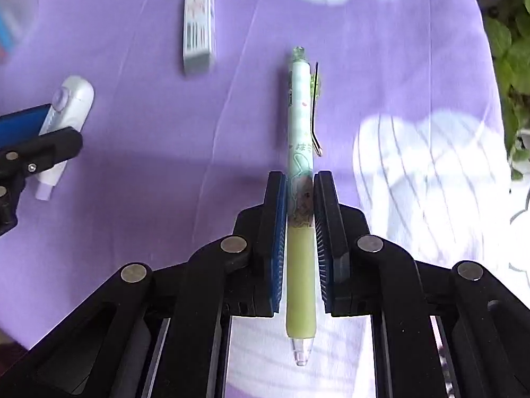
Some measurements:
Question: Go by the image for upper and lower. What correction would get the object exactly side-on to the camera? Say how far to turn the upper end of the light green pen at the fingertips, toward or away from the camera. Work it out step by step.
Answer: Ends: upper 299,47; lower 302,365
Axis, lower to upper (right, down, forward): (0.03, -0.98, 0.19)
Result: turn it toward the camera by 12 degrees

